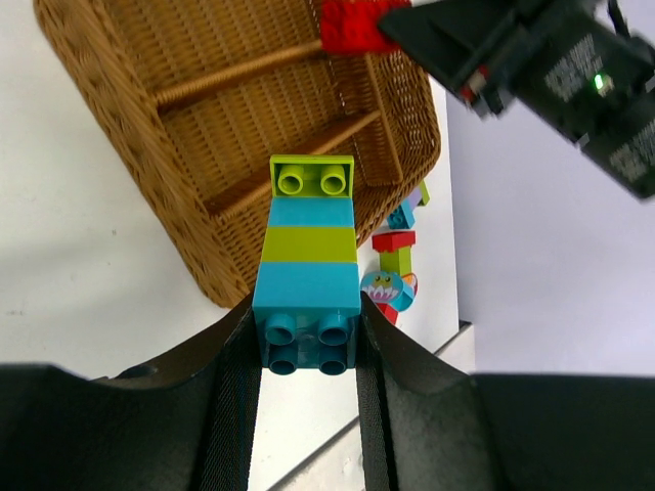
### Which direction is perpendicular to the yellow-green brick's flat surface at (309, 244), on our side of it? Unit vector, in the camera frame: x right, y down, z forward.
x=-0.01, y=-0.73, z=-0.68

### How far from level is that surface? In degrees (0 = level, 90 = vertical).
66 deg.

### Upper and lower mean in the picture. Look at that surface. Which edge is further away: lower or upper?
Upper.

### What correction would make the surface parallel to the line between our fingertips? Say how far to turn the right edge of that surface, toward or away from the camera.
Turn it away from the camera by 1 deg.

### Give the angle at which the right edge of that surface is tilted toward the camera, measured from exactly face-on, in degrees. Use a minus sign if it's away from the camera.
4

